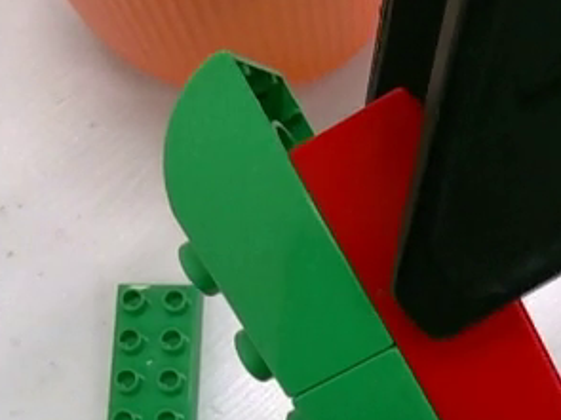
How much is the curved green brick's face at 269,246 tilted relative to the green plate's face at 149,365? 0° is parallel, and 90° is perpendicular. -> 32°
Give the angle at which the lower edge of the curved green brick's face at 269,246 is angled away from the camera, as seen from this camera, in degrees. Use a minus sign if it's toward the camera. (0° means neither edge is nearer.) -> 7
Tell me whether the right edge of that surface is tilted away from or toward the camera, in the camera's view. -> toward
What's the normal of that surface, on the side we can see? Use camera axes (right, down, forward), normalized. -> x=-0.31, y=0.08, z=-0.95
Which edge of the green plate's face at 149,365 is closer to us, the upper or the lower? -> lower
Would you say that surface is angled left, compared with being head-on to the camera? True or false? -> true
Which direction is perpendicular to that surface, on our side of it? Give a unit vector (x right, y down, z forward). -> x=-0.12, y=-0.44, z=-0.89
